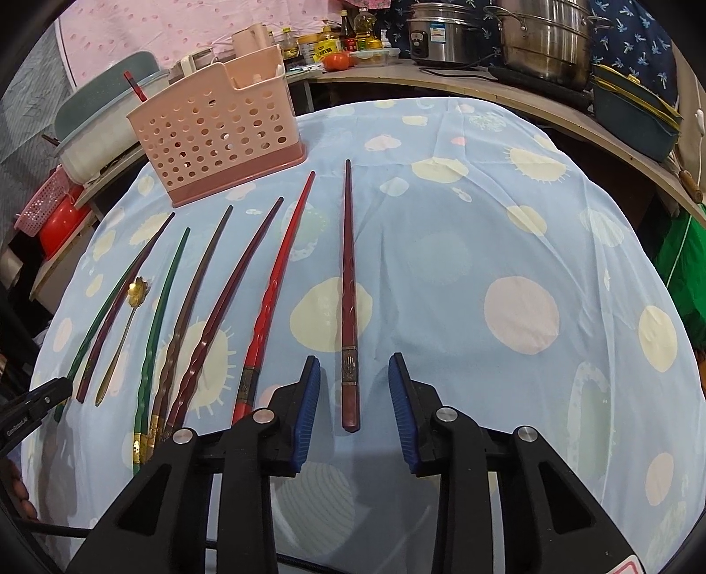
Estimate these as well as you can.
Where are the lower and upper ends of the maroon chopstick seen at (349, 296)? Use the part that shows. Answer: (351, 432) and (347, 159)
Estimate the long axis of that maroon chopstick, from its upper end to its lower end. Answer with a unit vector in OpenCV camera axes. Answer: x=0.02, y=0.78, z=-0.63
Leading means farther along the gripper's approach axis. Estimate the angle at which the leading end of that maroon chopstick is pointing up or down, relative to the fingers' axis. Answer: 38° up
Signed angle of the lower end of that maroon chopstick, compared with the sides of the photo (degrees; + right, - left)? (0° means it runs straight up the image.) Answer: 1
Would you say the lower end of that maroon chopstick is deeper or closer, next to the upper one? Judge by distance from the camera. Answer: Closer
